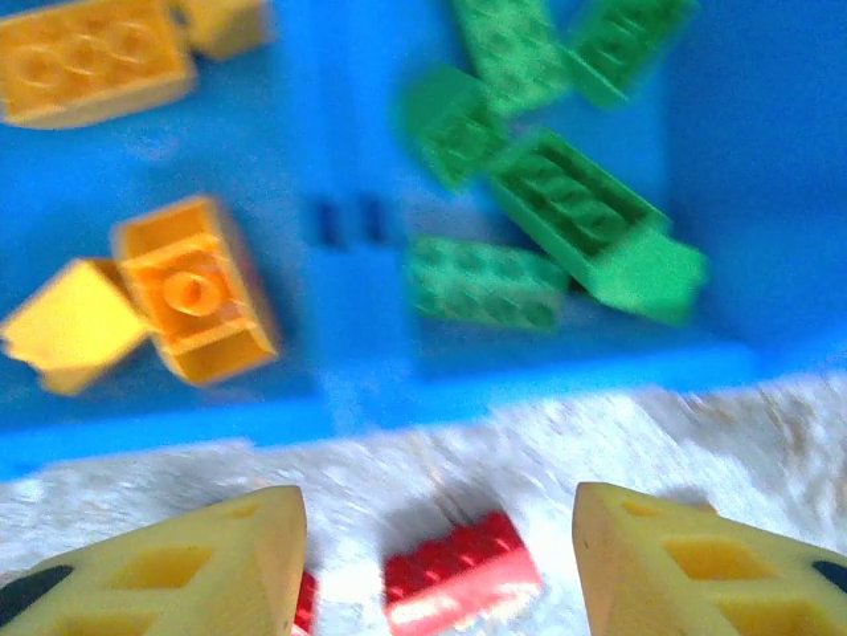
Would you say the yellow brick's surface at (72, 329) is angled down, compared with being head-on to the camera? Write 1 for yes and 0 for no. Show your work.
Normal (right, down, forward): (0.07, 0.13, -0.99)
Result: 1

